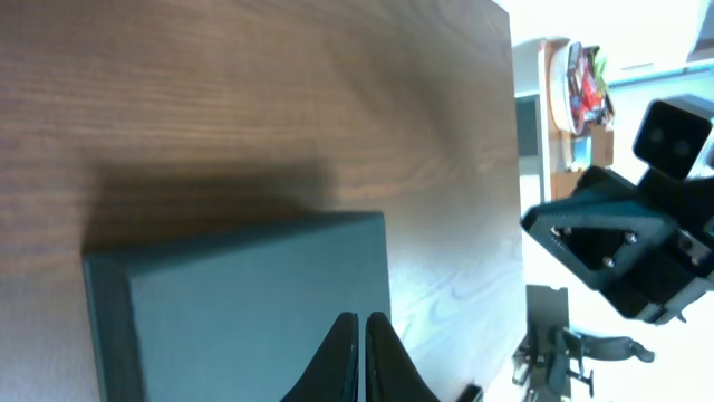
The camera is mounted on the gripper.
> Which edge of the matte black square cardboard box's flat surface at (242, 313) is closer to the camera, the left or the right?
left
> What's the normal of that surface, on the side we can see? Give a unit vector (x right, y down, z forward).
x=0.76, y=0.01, z=-0.66
